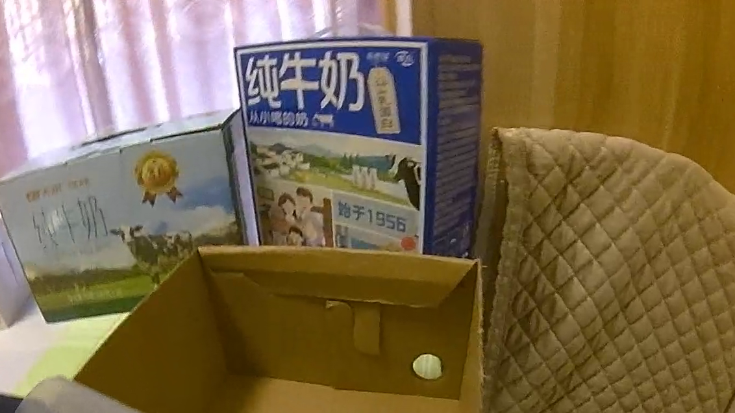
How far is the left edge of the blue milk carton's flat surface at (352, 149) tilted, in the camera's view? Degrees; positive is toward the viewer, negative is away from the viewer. -38
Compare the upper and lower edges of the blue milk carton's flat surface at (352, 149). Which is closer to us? The upper edge.
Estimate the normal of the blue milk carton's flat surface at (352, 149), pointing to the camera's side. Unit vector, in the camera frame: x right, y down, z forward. (-0.59, 0.28, -0.76)
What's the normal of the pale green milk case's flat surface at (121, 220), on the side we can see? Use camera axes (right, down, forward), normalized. (0.06, 0.35, -0.93)
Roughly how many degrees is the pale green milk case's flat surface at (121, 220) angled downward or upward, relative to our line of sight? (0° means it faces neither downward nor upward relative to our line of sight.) 24° downward.
